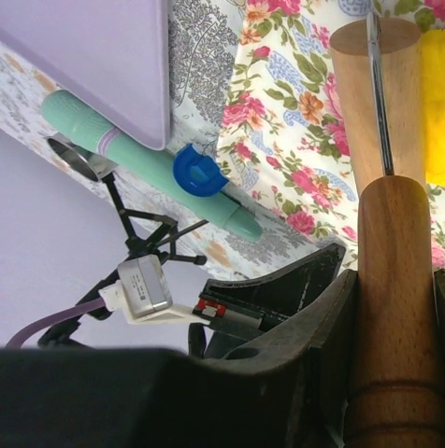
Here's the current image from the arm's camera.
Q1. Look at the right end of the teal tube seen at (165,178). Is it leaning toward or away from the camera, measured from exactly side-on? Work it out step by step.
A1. Ends: right (259,238); left (42,101)
Axis, left to right (right, down, forward): [0.82, 0.56, -0.14]
Result: Toward.

